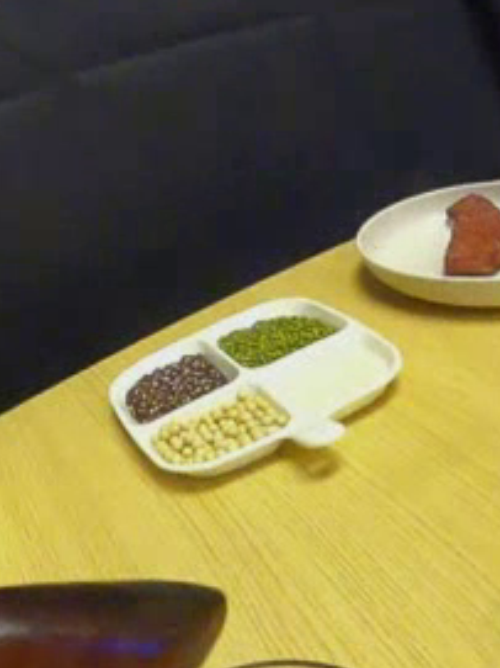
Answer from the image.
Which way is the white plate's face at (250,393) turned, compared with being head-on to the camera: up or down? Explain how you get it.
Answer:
Normal (right, down, forward): (-0.32, -0.84, -0.45)
Result: up
